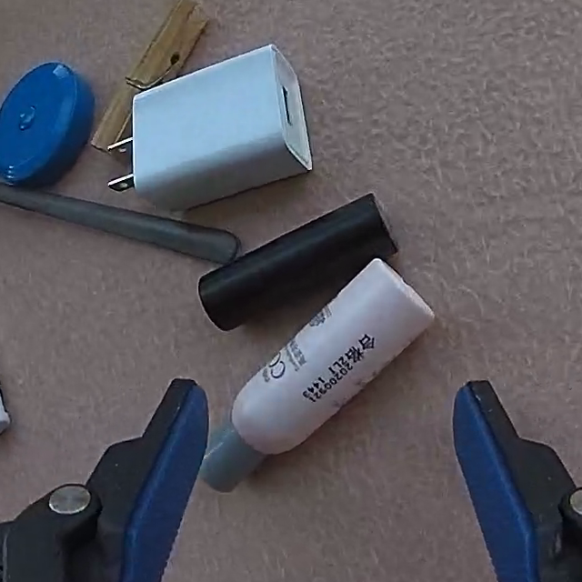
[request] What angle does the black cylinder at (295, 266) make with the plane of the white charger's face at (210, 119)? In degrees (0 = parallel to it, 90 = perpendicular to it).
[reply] 1°
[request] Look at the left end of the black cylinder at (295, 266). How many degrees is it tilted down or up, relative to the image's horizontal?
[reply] 26° down
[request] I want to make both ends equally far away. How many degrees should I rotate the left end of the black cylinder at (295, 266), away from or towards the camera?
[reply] turn it 13° towards the camera
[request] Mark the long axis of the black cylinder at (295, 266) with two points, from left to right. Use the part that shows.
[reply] (205, 311) and (386, 221)
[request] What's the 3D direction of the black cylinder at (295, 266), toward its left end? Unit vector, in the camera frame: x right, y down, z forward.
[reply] (-0.87, 0.42, 0.24)
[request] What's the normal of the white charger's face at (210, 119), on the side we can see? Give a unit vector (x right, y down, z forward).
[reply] (-0.34, -0.12, -0.93)
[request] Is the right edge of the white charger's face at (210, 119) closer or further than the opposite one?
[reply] closer
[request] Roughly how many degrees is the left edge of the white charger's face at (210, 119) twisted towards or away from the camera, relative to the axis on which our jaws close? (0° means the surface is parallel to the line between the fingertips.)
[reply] 16° away
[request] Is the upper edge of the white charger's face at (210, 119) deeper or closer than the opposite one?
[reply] deeper
